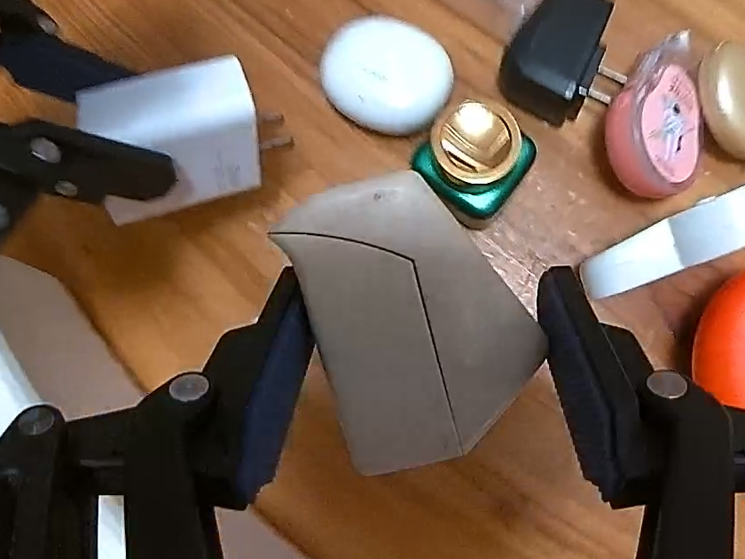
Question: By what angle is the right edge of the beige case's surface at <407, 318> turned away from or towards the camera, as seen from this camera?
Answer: 0°.

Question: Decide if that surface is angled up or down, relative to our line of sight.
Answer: Down.

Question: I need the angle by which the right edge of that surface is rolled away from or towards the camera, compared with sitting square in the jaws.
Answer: 2° away.

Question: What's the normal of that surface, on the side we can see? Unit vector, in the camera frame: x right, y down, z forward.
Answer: (-0.07, 0.15, -0.99)

